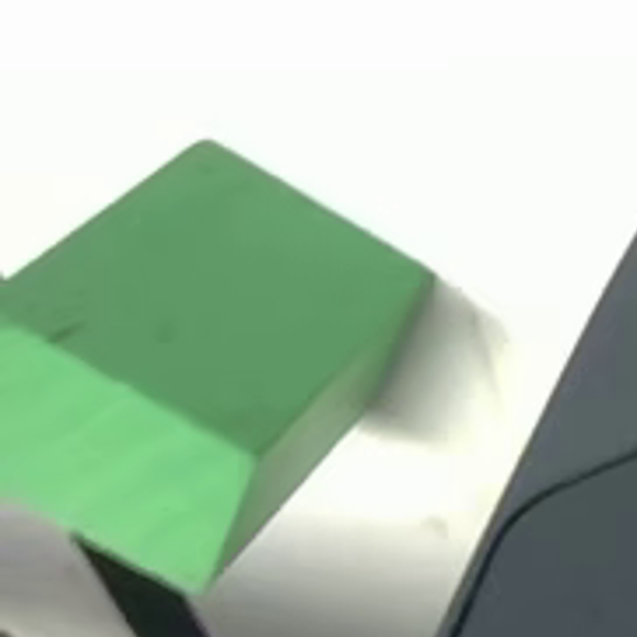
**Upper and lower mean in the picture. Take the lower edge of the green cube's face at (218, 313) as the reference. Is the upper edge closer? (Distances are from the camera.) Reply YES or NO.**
NO

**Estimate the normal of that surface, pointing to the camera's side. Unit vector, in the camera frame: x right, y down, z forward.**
x=0.20, y=-0.56, z=-0.80

